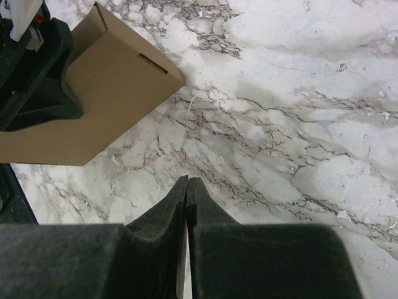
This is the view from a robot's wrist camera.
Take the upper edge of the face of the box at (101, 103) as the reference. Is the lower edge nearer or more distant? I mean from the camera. More distant
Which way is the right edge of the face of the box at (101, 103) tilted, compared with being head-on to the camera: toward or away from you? Away
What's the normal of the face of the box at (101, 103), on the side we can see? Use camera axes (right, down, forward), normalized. (0.45, 0.85, -0.27)
